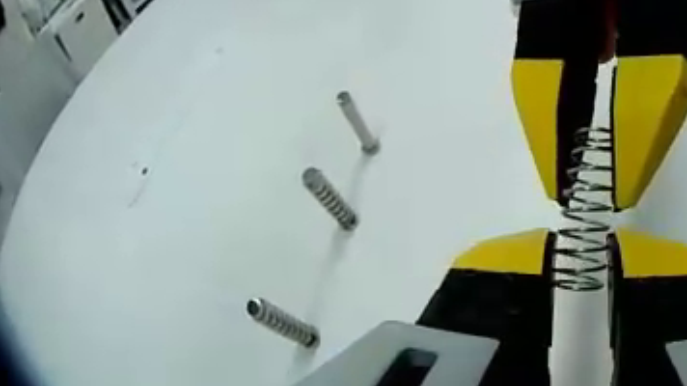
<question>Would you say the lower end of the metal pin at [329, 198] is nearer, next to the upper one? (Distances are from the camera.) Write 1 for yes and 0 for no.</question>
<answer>0</answer>
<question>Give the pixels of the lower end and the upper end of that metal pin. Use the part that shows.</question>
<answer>[355, 225] and [305, 170]</answer>
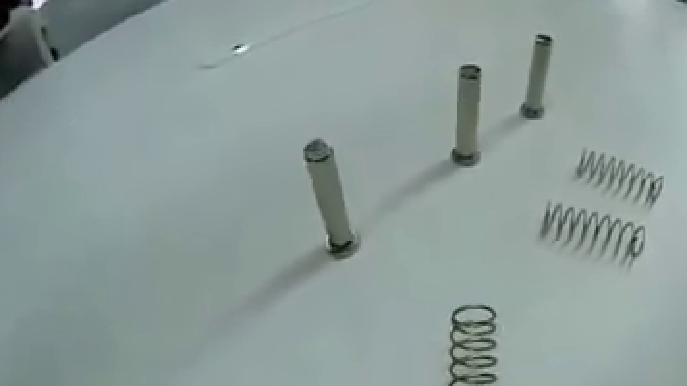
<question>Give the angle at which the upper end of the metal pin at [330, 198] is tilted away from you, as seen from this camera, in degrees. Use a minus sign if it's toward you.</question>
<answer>-43</answer>
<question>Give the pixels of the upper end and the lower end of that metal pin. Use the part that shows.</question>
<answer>[315, 139] and [346, 256]</answer>
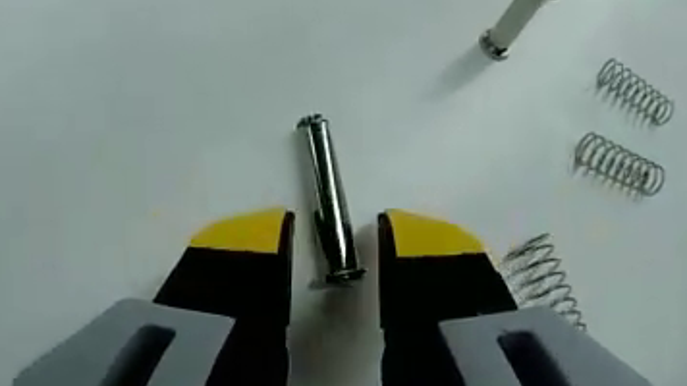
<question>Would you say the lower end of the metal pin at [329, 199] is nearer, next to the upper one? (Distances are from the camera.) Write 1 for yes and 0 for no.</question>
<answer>1</answer>
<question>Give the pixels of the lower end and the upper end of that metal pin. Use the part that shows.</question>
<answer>[345, 284] and [315, 114]</answer>
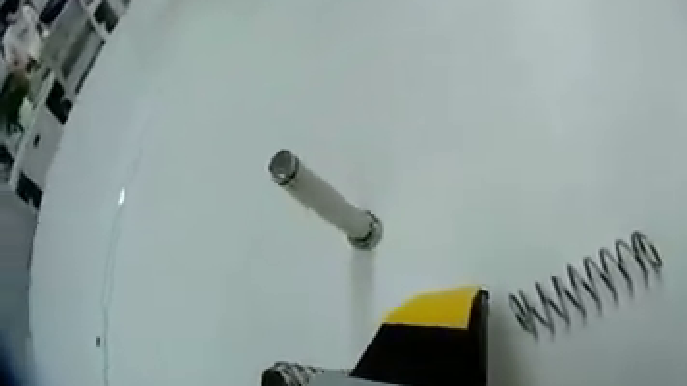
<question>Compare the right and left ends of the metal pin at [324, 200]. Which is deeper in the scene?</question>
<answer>Right</answer>
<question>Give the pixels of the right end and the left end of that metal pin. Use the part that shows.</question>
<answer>[379, 240] and [272, 157]</answer>
